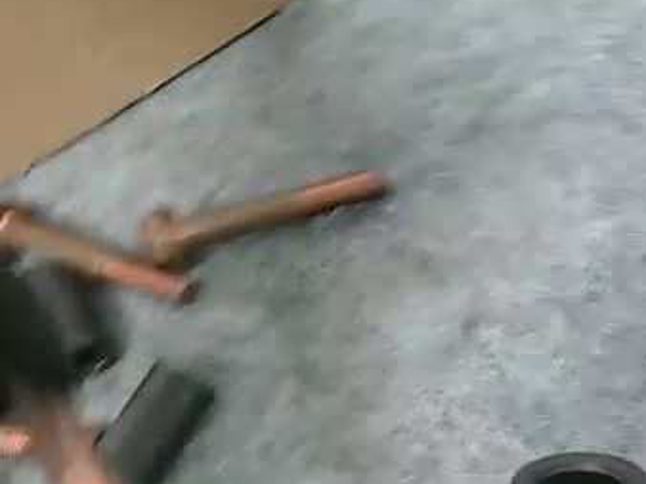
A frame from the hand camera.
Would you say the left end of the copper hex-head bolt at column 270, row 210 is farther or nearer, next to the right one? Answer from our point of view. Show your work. Ends: left column 143, row 246; right column 387, row 177
Axis, right to left (right, down, forward): x=-0.93, y=0.31, z=0.20
Result: farther
